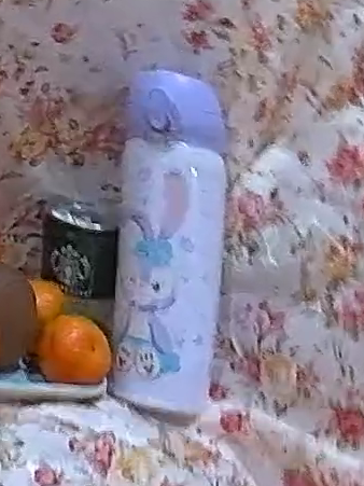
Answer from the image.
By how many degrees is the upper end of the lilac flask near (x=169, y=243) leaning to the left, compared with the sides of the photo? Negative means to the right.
-2
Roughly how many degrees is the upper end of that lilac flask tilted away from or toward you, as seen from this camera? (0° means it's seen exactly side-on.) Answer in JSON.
{"direction": "away", "degrees": 2}
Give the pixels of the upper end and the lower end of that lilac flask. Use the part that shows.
(x=167, y=69) and (x=155, y=417)
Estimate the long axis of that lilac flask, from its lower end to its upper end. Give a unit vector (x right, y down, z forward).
(0.10, -0.99, 0.04)
